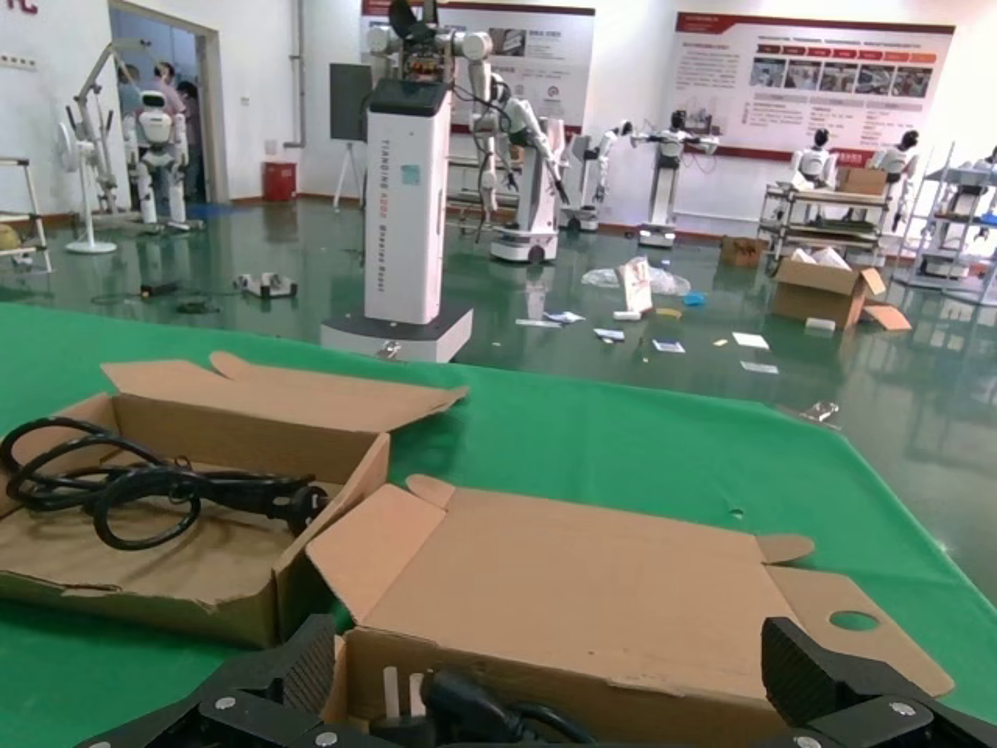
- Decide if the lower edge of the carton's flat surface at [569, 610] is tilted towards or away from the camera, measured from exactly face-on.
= Towards the camera.
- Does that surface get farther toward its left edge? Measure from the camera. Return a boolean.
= False
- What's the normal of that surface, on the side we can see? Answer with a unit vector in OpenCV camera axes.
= (0.14, -0.98, -0.15)
